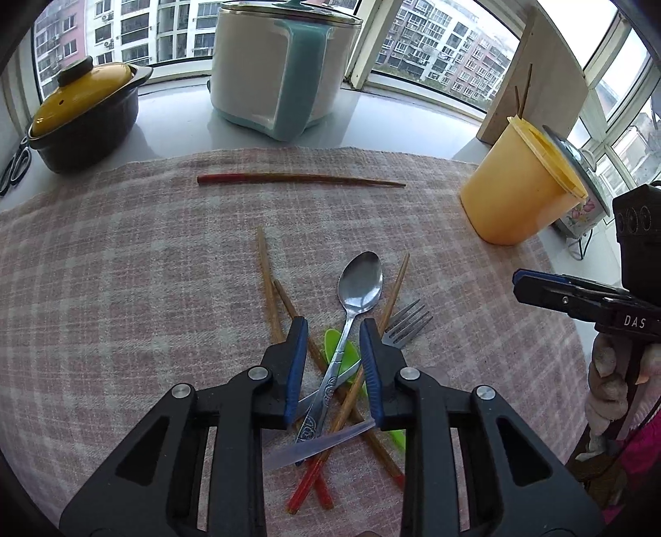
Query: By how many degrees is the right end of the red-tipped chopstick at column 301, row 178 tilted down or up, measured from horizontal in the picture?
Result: down by 2 degrees
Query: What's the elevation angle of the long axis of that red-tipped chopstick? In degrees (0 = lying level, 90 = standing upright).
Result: 0 degrees
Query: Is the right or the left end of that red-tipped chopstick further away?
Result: right
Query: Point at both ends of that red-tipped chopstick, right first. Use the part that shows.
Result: column 405, row 185 and column 197, row 179
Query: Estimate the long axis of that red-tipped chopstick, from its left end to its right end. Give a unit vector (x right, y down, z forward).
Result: (0.94, -0.07, 0.34)
